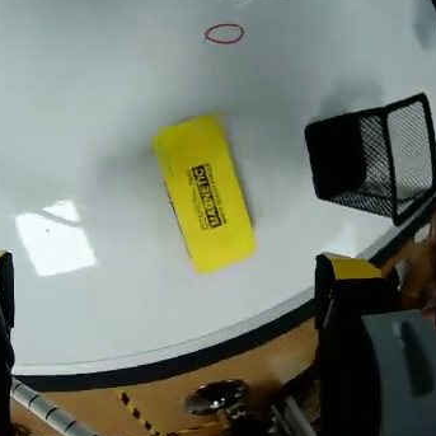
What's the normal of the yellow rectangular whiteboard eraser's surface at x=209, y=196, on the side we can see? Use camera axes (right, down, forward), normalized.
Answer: (0.26, 0.23, -0.94)
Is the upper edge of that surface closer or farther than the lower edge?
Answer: closer
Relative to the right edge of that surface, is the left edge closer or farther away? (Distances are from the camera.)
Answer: closer
